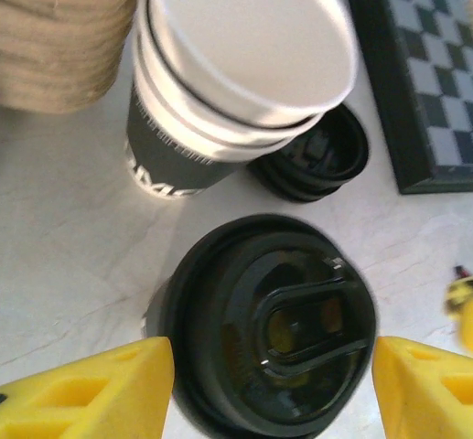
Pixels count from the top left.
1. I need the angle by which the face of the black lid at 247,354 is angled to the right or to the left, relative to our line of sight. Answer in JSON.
{"direction": "right", "degrees": 29}
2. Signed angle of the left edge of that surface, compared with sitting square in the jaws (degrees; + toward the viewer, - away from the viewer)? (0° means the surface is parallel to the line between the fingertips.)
33
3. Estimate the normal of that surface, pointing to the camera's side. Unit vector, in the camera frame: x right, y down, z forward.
[0.46, -0.23, -0.86]
